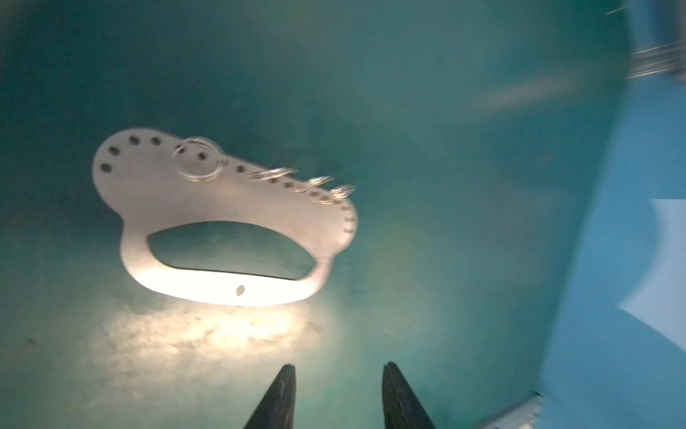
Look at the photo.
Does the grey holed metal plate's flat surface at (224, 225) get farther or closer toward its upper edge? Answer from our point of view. Closer
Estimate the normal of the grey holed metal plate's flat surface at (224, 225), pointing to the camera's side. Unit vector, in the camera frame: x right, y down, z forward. x=0.53, y=0.15, z=-0.84
